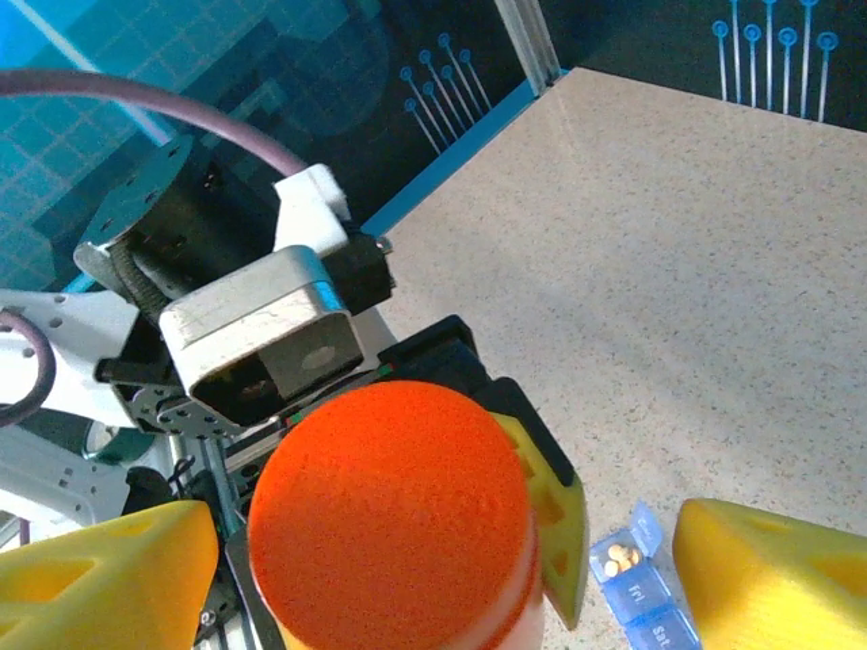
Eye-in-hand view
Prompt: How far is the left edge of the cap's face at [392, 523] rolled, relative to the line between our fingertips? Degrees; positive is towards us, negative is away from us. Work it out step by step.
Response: Normal (right, down, forward): (-0.04, -0.64, -0.76)
Line between the fingertips: (1.00, -0.01, -0.01)
Result: -1

